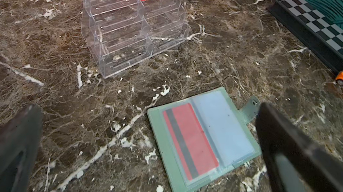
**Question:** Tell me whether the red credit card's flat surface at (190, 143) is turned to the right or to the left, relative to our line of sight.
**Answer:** right

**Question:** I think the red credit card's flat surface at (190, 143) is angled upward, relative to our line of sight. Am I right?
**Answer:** yep

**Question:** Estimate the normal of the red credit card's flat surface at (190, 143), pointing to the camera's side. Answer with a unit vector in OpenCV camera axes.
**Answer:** x=0.33, y=-0.45, z=-0.83

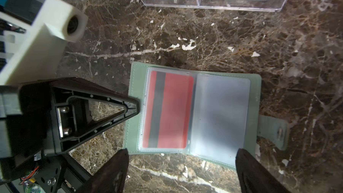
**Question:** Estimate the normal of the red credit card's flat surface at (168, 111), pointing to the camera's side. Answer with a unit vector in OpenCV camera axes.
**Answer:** x=0.17, y=0.12, z=-0.98

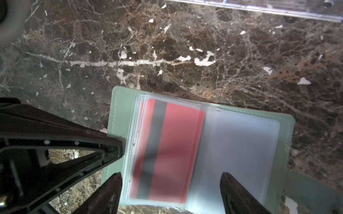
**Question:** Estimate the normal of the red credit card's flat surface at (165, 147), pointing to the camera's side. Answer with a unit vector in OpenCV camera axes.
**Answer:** x=0.07, y=0.00, z=-1.00

